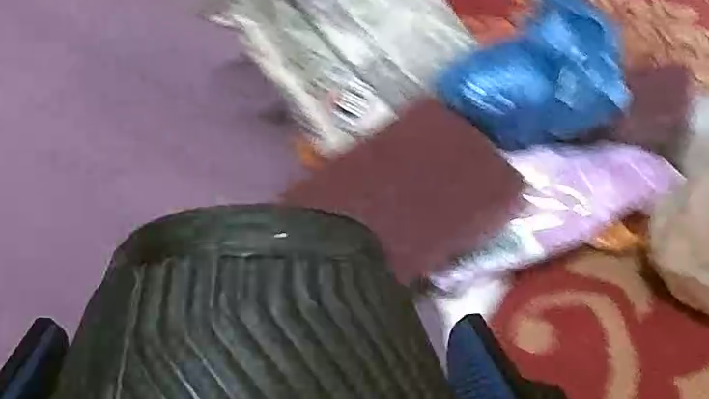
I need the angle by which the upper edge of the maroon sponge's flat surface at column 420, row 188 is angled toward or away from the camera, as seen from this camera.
27 degrees away from the camera.
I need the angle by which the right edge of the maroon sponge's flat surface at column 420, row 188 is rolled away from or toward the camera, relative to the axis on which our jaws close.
19 degrees toward the camera.
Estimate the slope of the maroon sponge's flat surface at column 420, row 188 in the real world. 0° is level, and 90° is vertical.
22 degrees.
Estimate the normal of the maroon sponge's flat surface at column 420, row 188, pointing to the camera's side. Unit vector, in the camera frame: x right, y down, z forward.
[-0.17, -0.43, -0.89]
